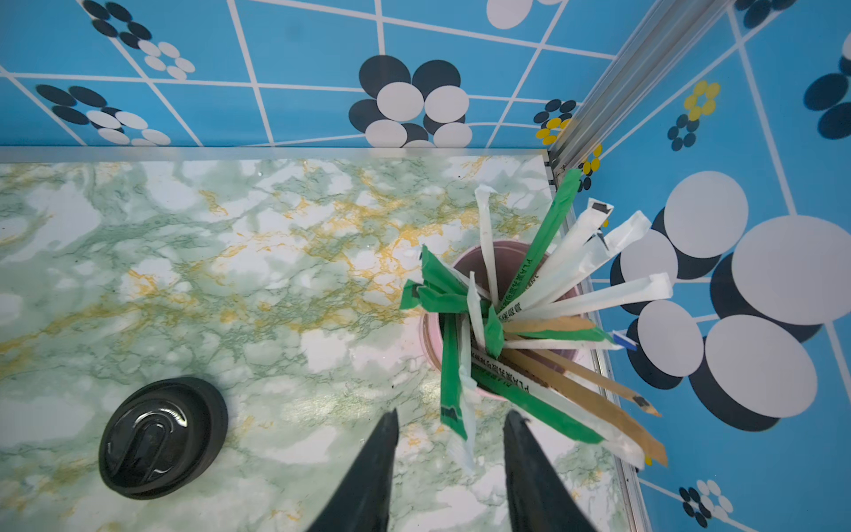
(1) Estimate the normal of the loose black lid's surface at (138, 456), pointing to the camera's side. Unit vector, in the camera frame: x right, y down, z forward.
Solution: [0.12, -0.15, -0.98]
